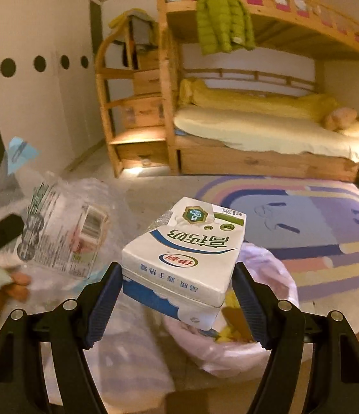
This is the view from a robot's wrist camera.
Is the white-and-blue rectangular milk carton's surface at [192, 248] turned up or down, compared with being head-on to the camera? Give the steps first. Normal (right, down, forward): (0.12, -0.92, -0.37)
Result: up
